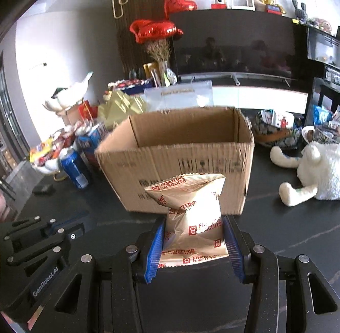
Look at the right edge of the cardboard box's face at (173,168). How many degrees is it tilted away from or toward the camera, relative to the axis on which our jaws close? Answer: 5 degrees toward the camera
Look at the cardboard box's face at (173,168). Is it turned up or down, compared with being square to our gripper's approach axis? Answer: Down
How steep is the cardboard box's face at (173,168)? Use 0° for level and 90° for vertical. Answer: 89 degrees
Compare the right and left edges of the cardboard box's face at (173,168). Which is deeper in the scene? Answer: The left edge
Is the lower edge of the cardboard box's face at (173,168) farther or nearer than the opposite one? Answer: Farther
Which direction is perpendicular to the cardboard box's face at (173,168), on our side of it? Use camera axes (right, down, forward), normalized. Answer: x=-0.21, y=0.65, z=-0.73
